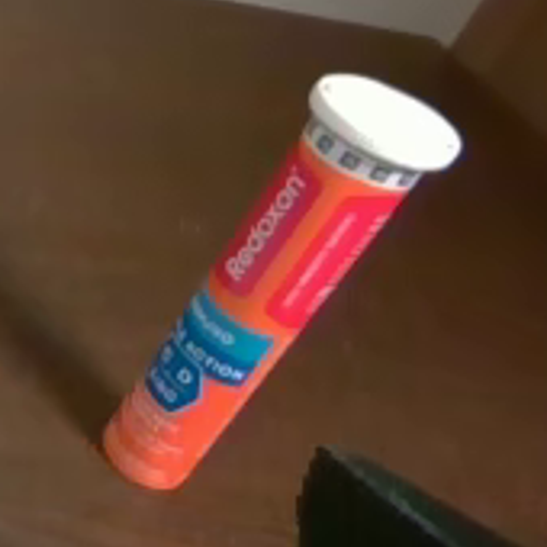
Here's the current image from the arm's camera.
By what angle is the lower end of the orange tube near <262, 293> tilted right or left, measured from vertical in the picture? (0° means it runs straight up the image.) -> 37° left
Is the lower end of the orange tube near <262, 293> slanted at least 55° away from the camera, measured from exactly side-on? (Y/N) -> N
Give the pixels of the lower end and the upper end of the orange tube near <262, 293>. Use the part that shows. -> <126, 477> and <407, 96>
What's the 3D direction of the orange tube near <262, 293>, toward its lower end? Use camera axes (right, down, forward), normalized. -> x=-0.46, y=0.69, z=0.56
